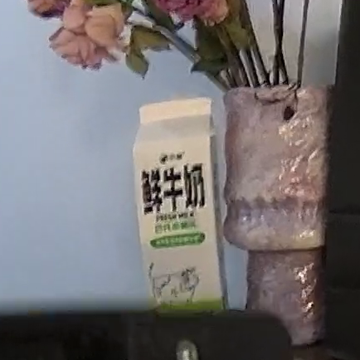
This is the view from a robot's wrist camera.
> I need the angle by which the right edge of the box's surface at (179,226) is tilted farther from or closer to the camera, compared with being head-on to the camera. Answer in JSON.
{"direction": "closer", "degrees": 8}
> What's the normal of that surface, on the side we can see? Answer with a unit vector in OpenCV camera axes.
[-0.14, 0.04, -0.99]
